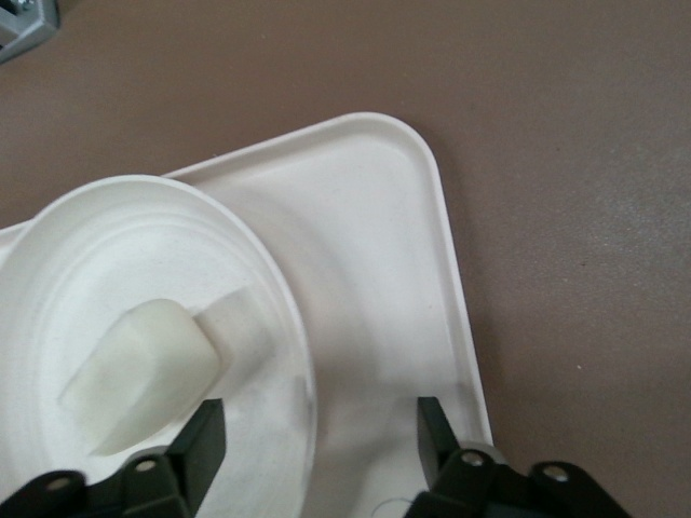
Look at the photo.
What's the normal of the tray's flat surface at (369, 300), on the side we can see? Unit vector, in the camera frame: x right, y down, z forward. x=-0.32, y=-0.09, z=-0.94
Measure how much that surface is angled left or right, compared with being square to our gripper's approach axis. 19 degrees left.
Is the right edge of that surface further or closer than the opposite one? Closer.
